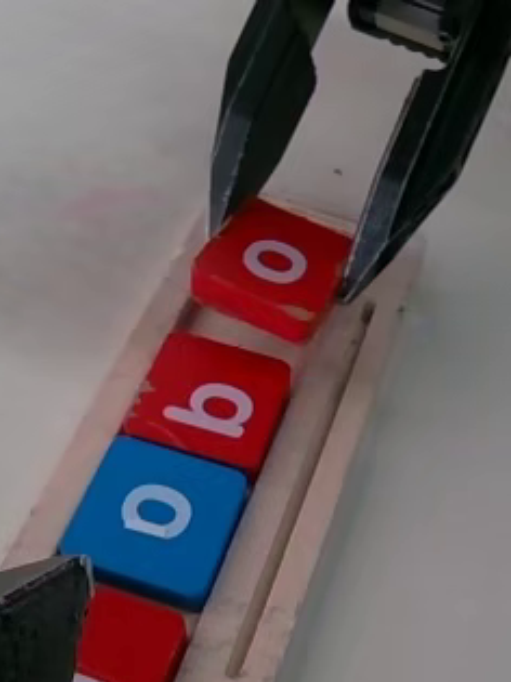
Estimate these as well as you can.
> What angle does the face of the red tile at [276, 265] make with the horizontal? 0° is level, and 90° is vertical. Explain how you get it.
Normal (right, down, forward): x=0.11, y=-0.64, z=-0.76
Up: x=0.07, y=-0.65, z=-0.75
Result: 2°.
